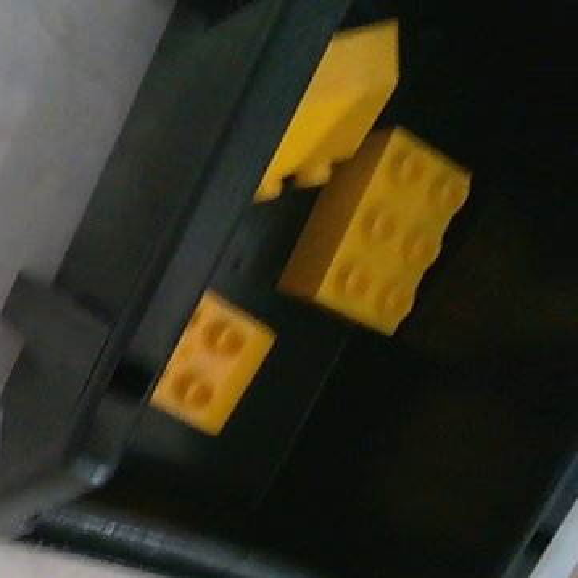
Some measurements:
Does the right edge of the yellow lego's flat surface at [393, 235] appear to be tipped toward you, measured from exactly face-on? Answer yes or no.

No.

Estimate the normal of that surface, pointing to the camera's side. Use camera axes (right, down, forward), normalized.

x=0.54, y=0.17, z=-0.83

